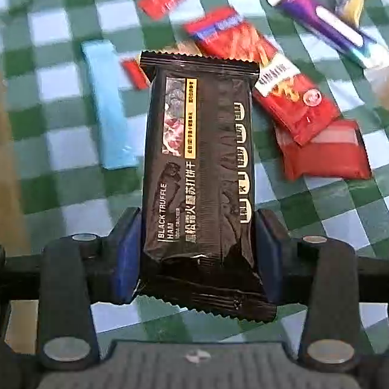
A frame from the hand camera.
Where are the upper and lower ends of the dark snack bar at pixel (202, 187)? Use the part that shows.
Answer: (203, 49) and (201, 324)
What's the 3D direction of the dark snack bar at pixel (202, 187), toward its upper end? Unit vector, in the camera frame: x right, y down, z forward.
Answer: (0.02, -0.89, 0.45)
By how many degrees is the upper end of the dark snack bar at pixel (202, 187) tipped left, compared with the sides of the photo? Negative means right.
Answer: -1
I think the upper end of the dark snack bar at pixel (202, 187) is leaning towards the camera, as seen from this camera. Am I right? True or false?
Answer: false
